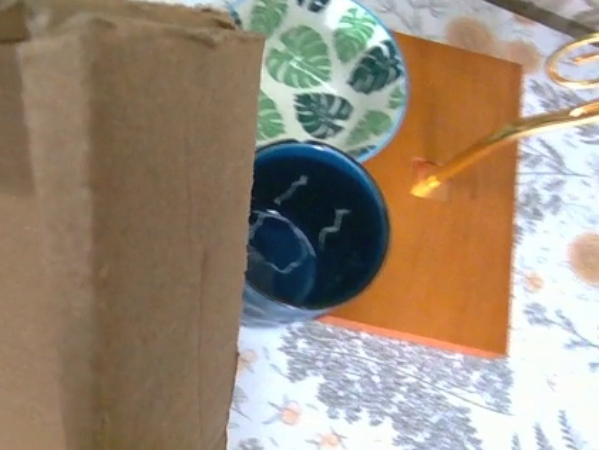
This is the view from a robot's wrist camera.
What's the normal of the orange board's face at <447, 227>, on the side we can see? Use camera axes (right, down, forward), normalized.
[0.35, -0.32, -0.88]

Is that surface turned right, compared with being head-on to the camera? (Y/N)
Y

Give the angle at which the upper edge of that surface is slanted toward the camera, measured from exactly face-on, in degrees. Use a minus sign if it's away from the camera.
-21

